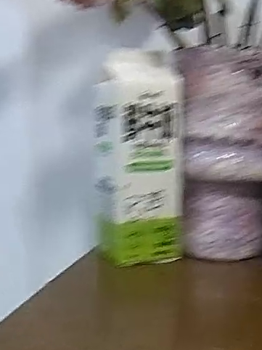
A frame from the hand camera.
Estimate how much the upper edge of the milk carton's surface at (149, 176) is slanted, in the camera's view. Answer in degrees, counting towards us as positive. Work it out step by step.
Normal (right, down, forward): x=0.36, y=0.11, z=-0.93
Result: 7
